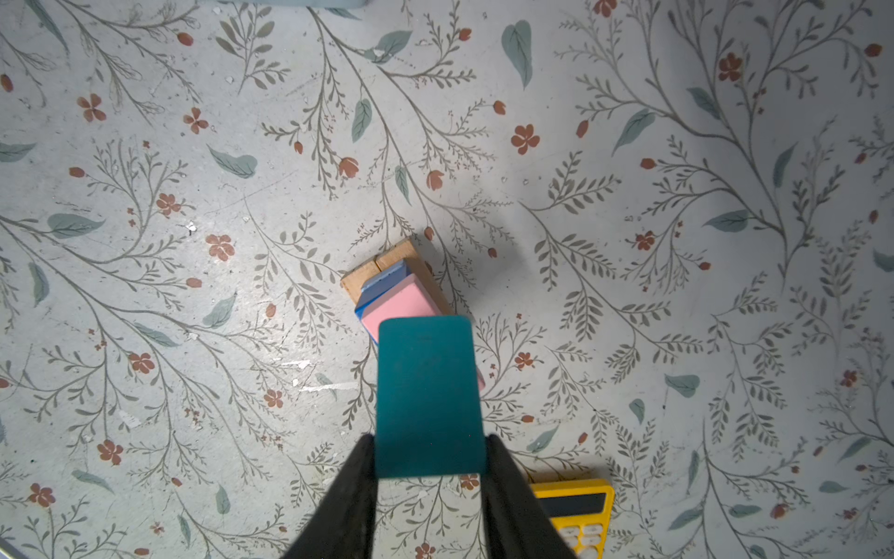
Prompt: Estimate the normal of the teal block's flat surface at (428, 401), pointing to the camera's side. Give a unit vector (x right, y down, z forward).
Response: x=0.09, y=-0.49, z=-0.87

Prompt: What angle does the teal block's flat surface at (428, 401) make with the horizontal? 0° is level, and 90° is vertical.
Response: 44°

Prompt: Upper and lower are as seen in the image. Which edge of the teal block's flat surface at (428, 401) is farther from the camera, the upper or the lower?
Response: Upper

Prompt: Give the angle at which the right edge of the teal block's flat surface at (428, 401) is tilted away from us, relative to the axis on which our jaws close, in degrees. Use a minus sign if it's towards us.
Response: 2

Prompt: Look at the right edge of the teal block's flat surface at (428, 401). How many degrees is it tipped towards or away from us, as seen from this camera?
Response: Away by 2°

